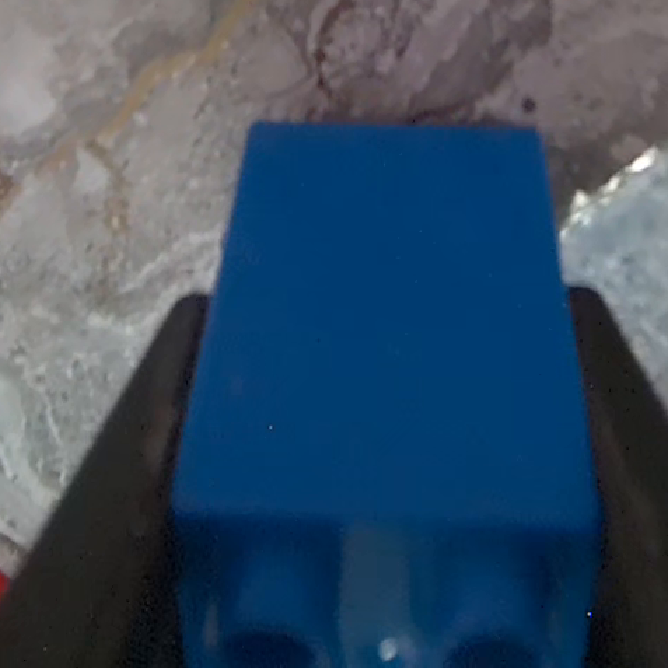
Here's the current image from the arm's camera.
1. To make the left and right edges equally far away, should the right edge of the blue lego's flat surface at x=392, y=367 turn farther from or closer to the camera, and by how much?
0°
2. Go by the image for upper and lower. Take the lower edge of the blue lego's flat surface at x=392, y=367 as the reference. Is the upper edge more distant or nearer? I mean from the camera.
more distant
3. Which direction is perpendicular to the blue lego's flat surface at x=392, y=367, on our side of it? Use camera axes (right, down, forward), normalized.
[-0.03, -0.61, -0.79]
